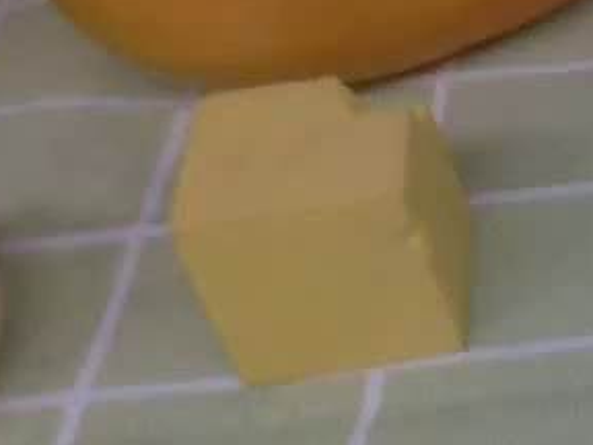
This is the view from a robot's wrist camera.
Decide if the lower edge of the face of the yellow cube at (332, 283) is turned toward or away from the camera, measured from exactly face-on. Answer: Away from the camera.
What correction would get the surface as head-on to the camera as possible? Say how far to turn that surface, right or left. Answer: Turn it right by 6°.
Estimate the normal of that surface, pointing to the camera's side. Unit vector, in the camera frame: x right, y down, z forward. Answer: [-0.09, 0.64, -0.76]
